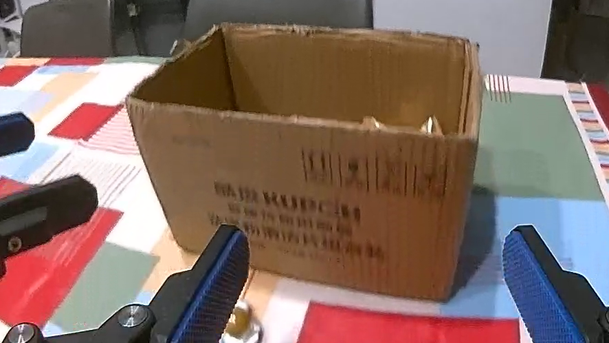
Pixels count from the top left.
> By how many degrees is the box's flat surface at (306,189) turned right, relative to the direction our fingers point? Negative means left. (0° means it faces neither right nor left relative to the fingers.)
-12
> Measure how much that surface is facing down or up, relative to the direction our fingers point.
Down by 17 degrees.
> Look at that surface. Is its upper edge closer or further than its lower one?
Closer.
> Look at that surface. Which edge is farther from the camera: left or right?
The left edge.
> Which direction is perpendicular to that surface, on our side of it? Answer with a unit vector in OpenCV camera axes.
x=-0.33, y=0.62, z=-0.71
